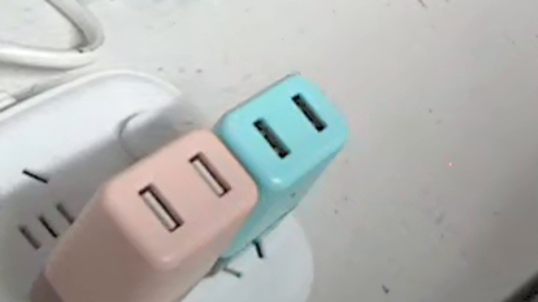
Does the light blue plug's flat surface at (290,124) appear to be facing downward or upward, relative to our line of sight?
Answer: Upward.
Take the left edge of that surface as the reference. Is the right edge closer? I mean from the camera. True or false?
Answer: False.
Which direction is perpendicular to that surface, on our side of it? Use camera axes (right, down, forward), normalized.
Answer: [0.48, -0.55, -0.68]
